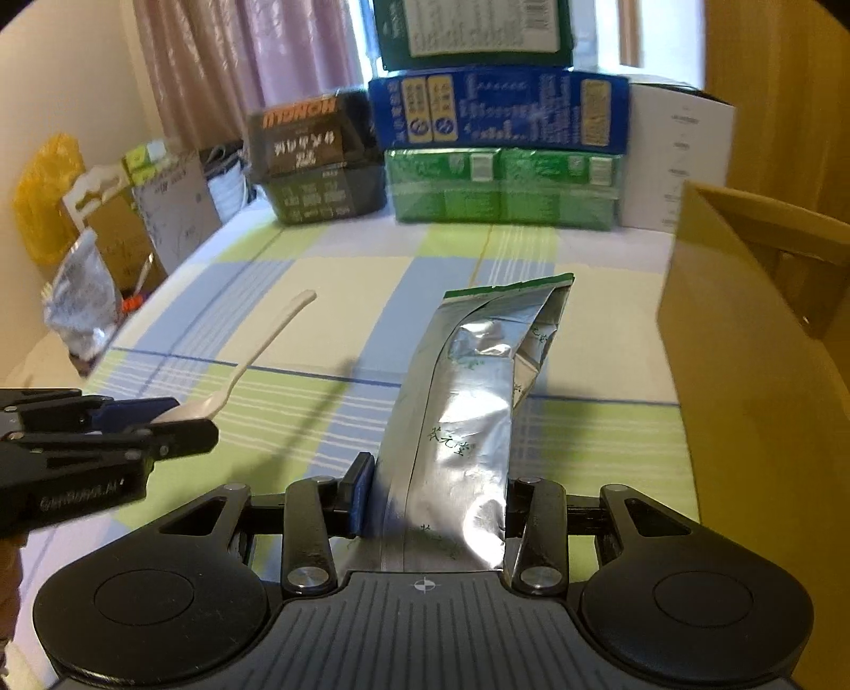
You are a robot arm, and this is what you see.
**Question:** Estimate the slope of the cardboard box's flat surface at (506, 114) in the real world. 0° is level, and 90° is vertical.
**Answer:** 88 deg.

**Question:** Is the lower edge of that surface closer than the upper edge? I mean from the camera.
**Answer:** No.

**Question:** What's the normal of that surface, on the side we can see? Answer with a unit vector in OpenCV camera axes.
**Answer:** x=-0.25, y=0.66, z=-0.70

